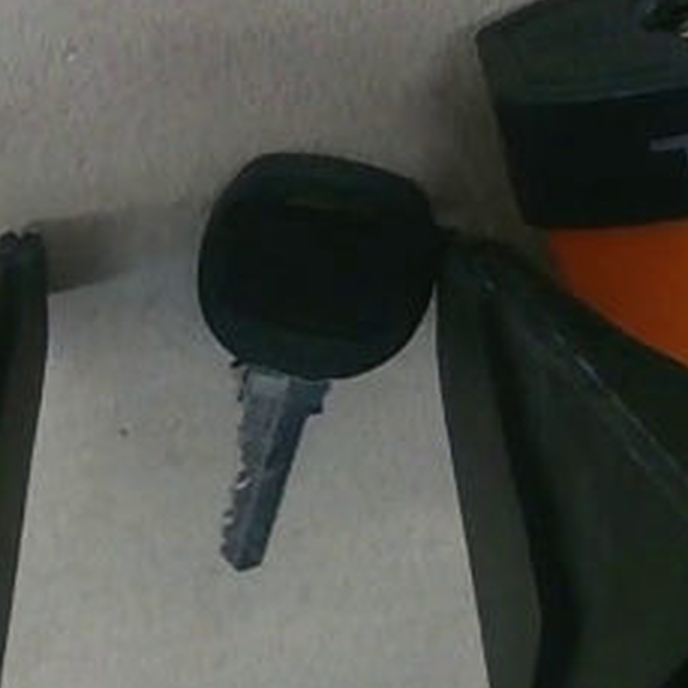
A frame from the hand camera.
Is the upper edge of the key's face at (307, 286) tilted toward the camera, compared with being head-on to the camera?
yes

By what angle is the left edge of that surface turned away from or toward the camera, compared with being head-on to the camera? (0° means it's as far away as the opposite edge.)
away by 1°

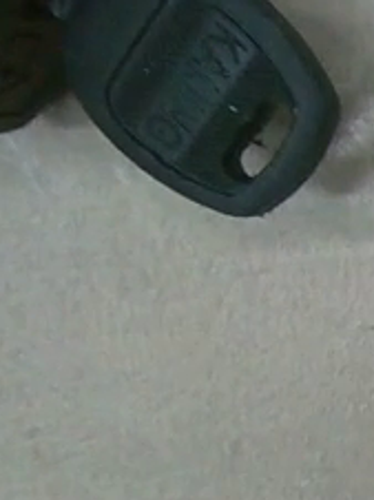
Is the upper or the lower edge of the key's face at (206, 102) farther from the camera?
lower

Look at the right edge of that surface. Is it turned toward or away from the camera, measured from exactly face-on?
toward

